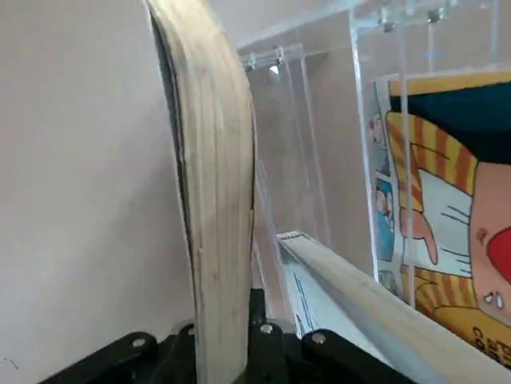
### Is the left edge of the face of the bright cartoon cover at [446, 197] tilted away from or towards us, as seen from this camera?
Away.

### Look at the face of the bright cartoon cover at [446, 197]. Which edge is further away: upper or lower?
Lower.

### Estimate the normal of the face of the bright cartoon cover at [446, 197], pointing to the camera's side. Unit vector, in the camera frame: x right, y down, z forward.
x=-0.92, y=0.29, z=-0.25

